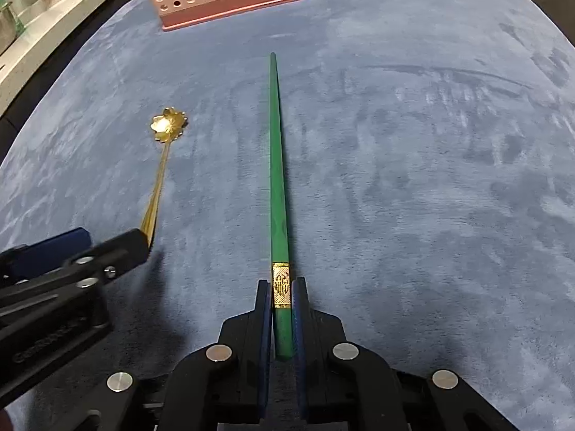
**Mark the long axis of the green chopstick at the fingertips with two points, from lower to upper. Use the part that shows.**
285,360 and 272,52

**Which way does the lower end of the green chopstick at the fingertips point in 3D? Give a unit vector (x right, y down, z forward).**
x=0.05, y=0.77, z=-0.63

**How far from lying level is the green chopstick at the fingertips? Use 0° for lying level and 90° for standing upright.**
10 deg

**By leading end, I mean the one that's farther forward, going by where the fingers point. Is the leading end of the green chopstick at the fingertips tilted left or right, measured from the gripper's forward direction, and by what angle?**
left by 3 deg

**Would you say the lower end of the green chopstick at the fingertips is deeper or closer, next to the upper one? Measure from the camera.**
closer

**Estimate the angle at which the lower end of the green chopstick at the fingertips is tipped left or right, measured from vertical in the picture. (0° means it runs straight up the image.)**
right by 2 deg

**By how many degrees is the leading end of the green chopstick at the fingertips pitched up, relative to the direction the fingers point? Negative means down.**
35

